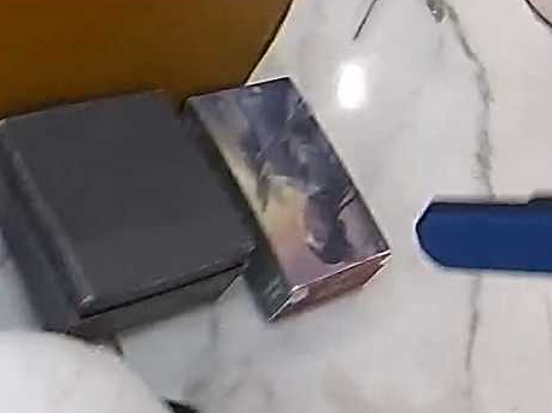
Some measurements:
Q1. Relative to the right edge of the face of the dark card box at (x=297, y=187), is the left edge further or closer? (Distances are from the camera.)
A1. Closer

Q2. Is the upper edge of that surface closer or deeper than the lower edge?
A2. Deeper

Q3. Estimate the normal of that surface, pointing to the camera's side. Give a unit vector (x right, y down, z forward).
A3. x=0.46, y=-0.54, z=-0.70

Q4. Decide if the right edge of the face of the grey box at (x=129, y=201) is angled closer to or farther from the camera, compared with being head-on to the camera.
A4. Farther from the camera

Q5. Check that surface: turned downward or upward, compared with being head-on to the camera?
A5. Upward

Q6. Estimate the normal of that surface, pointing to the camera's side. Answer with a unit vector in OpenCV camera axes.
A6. x=0.48, y=-0.54, z=-0.70

